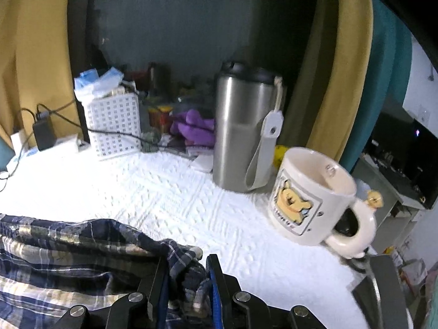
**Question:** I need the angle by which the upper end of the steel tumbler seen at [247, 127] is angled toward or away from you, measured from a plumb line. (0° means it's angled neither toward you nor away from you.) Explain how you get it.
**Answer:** Ends: upper [250, 63]; lower [239, 193]
Axis, lower to upper (right, down, forward): x=0.05, y=-0.89, z=-0.46
Up: x=0.13, y=-0.86, z=-0.49
Result: 1 degree away

